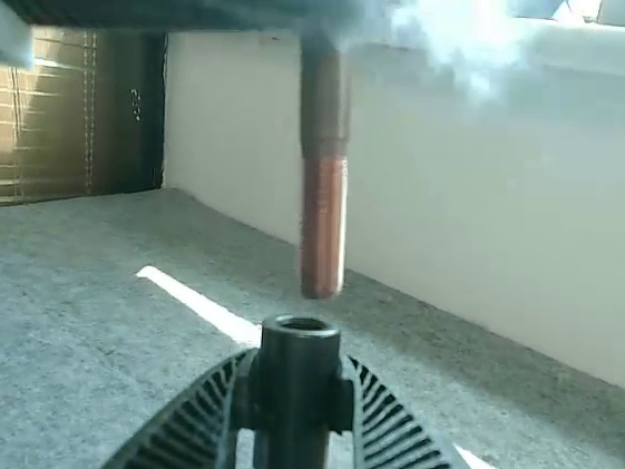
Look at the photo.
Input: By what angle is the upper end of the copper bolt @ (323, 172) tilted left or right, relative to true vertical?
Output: 8° left
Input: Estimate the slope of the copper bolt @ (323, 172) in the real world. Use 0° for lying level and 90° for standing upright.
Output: 81°
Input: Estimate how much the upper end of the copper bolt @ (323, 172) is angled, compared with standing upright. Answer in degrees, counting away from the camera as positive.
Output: -4
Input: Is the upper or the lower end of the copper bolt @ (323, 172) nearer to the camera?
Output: The upper end
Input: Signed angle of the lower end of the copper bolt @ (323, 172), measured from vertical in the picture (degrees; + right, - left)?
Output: 0
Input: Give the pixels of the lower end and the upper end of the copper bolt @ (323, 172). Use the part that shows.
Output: (323, 298) and (324, 33)
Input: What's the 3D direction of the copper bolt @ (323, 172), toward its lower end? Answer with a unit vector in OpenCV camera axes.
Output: x=0.00, y=0.92, z=0.39
